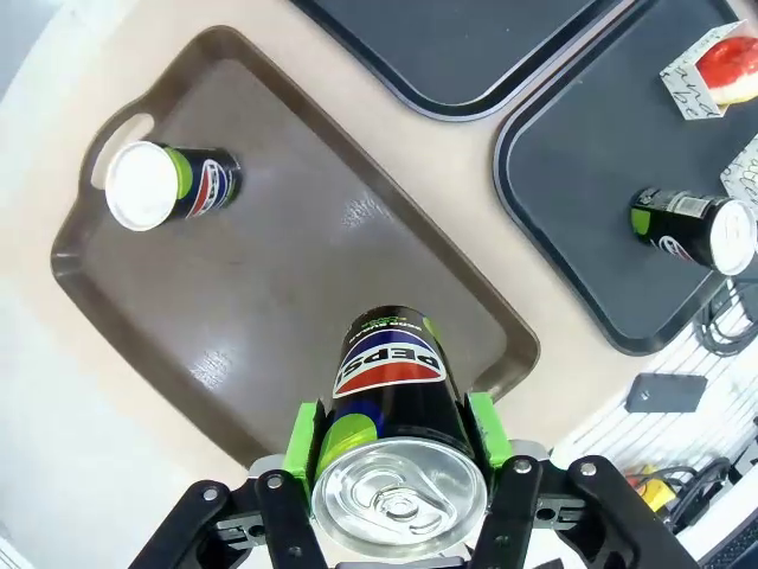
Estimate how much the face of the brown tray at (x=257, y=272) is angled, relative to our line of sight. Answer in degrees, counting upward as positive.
-15
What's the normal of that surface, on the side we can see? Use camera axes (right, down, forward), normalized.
[-0.03, 0.28, -0.96]
